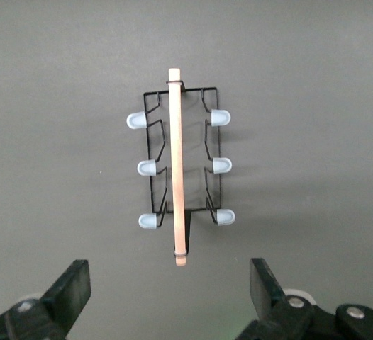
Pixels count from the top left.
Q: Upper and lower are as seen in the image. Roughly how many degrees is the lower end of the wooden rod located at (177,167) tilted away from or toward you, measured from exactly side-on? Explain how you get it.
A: Ends: lower (181,266); upper (173,68)
Axis, upper to lower (right, down, forward): x=0.03, y=0.98, z=0.20
Result: 12 deg away from me
